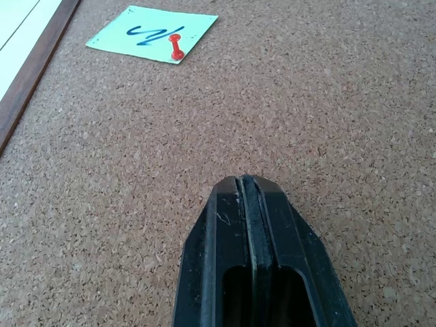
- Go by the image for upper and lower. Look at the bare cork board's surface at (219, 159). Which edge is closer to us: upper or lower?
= Lower.
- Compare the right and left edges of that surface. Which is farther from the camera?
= Left.
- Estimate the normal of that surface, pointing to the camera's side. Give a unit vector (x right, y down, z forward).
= x=-0.16, y=-0.52, z=-0.84
